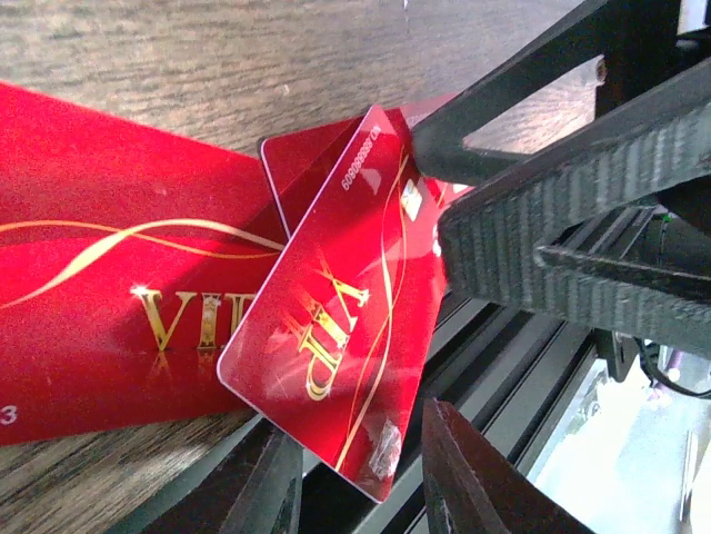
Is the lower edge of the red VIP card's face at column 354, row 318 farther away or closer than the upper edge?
Closer.
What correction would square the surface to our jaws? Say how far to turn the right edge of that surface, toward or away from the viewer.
Turn it 47° toward the viewer.
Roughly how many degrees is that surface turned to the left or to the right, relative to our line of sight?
47° right.
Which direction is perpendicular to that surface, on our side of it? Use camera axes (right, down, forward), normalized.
x=0.72, y=-0.18, z=-0.67
